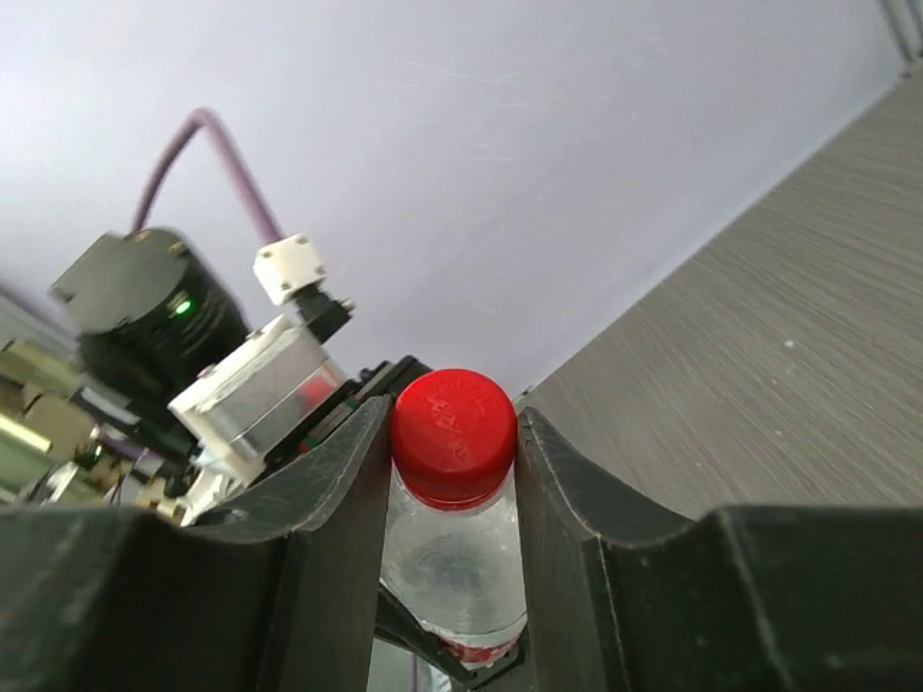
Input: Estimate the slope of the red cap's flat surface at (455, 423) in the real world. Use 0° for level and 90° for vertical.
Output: 46°
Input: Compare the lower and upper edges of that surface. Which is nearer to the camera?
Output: Lower
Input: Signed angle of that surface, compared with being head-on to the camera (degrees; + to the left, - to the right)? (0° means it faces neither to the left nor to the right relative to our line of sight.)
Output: 0
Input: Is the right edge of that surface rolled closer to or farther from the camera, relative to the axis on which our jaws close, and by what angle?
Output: 0°
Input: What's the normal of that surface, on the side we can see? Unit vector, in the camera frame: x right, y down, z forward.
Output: [0.00, -0.59, -0.81]
